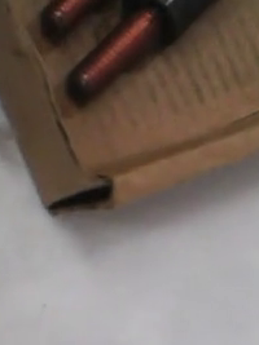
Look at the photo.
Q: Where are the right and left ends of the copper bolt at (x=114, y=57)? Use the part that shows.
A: (x=164, y=17) and (x=67, y=94)
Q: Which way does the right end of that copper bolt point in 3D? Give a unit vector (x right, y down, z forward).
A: (0.71, -0.58, 0.40)
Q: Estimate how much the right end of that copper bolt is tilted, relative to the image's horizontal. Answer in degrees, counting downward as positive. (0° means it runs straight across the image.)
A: -38
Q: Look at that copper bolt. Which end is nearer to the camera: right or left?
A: Left.
